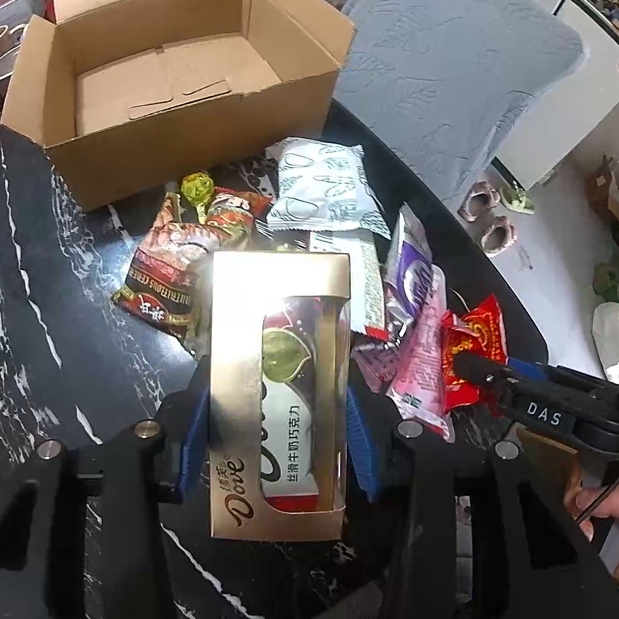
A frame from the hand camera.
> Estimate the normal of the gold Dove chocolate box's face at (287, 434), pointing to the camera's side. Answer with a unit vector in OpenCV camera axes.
[0.09, -0.09, -0.99]
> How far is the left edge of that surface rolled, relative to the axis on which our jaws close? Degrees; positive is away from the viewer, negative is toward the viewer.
1
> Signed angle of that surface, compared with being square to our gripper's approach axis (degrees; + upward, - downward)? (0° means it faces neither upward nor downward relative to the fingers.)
26
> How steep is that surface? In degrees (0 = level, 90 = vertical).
12°.
